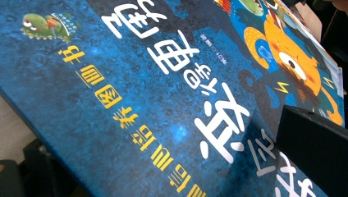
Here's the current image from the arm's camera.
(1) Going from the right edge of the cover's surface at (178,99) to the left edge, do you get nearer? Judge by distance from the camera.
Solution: yep
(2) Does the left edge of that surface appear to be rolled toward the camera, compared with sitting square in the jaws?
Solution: yep
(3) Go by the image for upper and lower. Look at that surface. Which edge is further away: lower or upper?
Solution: the upper edge
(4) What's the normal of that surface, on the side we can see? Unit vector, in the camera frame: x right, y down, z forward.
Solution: [0.43, -0.43, -0.80]
